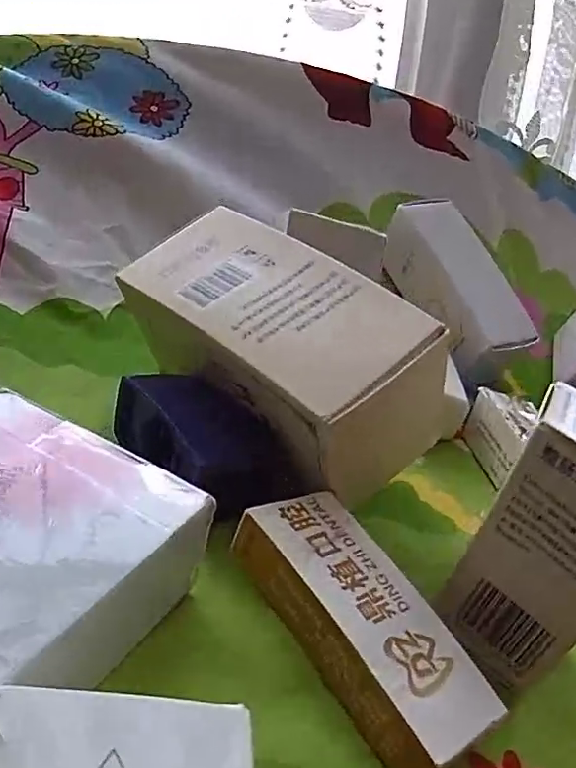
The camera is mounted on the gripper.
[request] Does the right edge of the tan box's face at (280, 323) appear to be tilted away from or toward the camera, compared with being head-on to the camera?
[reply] Toward the camera.
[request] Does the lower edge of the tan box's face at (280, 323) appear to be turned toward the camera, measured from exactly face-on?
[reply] Yes.
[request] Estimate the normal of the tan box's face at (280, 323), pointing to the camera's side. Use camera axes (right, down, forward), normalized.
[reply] (-0.09, -0.65, -0.75)
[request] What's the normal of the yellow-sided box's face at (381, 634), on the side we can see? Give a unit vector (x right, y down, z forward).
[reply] (0.25, -0.83, -0.49)
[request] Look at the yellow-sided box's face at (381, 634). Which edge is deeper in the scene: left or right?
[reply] The right edge.
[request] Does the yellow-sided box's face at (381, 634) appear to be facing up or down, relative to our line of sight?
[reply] Up.
